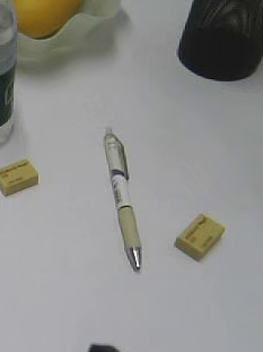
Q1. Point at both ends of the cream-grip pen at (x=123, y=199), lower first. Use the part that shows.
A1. (x=136, y=271) and (x=110, y=127)

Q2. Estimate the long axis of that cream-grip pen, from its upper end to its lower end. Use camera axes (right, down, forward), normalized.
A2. (0.15, 0.73, -0.67)

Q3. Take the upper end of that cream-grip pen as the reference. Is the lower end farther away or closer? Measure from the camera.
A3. closer

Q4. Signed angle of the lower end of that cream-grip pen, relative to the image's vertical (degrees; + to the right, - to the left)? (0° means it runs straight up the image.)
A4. 10

